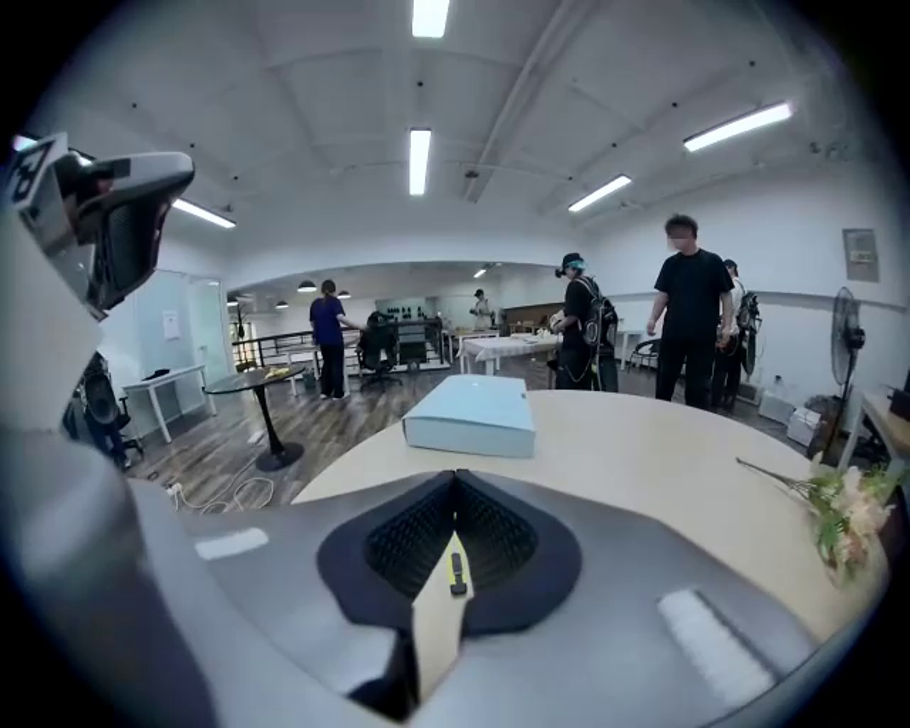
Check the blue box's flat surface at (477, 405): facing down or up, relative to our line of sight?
Up

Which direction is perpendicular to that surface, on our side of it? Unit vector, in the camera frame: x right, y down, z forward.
(0.01, -0.98, -0.18)

